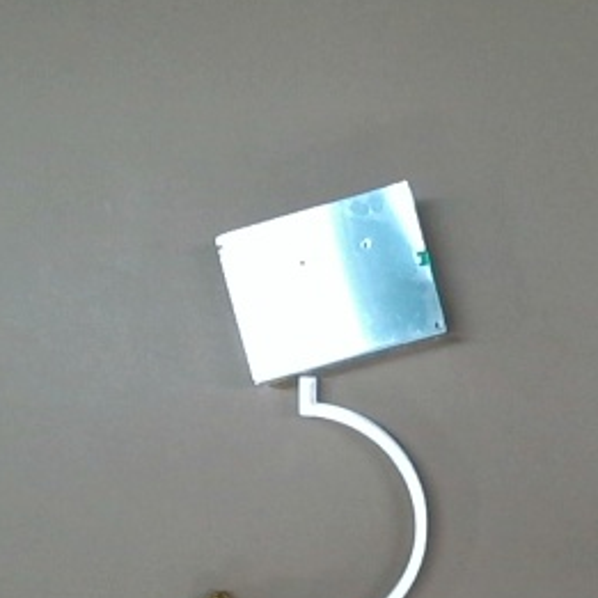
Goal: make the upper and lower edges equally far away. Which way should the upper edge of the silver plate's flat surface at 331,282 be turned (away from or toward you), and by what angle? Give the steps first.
Normal (right, down, forward): [-0.18, -0.08, -0.98]
Result: turn it toward me by 6°
